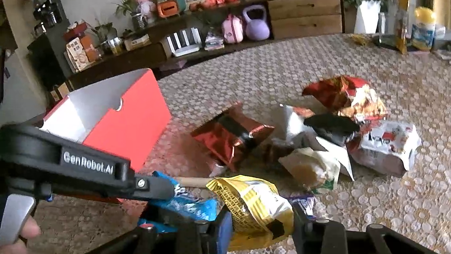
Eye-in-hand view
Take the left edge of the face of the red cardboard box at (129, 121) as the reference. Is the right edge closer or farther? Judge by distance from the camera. farther
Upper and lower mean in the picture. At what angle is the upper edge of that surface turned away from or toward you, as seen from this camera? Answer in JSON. {"direction": "away", "degrees": 8}
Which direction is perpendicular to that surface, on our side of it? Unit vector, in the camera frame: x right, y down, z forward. [0.93, -0.07, -0.36]
